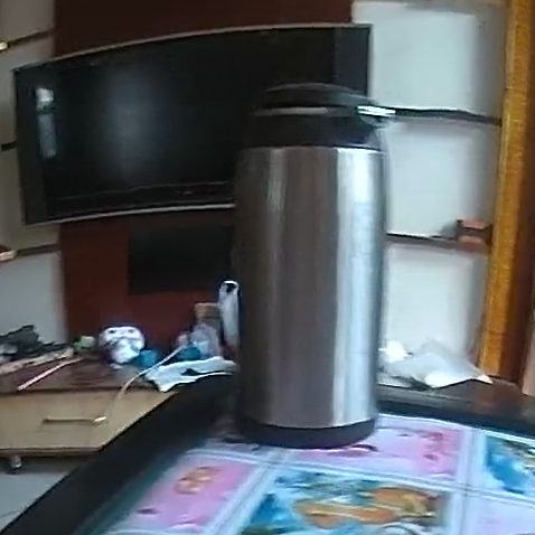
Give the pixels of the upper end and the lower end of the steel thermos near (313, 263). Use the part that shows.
(327, 85) and (301, 447)

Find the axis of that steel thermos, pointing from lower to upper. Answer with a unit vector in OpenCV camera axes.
(0.04, -1.00, -0.07)

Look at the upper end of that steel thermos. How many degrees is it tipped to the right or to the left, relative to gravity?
2 degrees to the right

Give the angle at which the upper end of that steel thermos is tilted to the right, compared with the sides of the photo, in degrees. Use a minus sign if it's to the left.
4

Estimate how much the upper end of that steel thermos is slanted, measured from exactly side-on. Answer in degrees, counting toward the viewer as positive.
4

